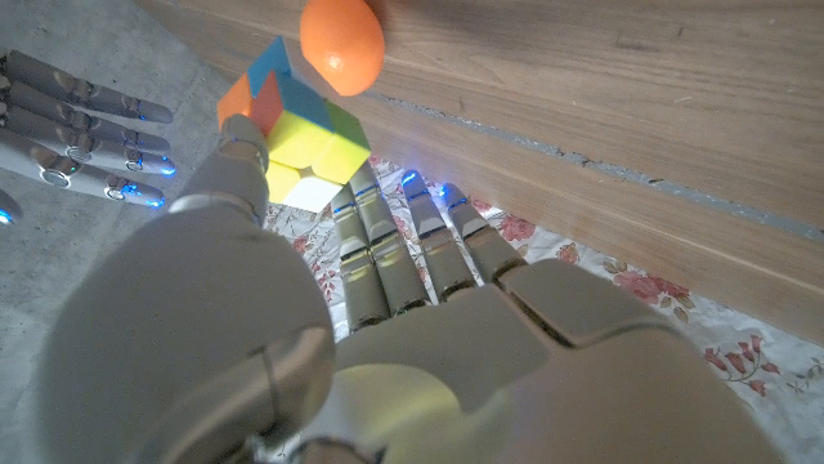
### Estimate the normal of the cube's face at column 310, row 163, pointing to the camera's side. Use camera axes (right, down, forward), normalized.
x=0.39, y=0.78, z=-0.49

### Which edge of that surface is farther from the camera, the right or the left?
the right edge

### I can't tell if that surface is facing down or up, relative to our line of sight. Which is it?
down

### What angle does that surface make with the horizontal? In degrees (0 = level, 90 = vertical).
57 degrees

